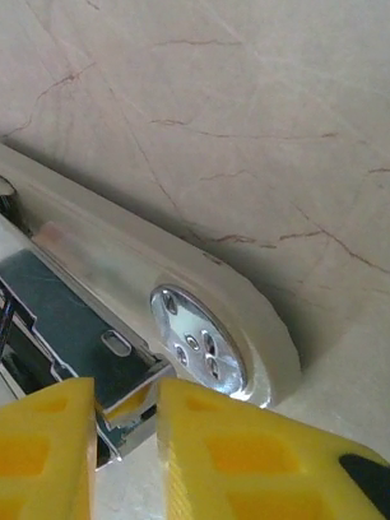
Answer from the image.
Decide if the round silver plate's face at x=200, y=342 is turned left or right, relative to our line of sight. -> Left
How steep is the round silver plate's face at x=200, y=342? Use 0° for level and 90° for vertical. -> 6°
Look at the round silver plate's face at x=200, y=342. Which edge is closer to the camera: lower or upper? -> Upper
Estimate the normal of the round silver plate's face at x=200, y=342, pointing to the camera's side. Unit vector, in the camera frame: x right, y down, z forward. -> [-0.74, 0.44, -0.51]
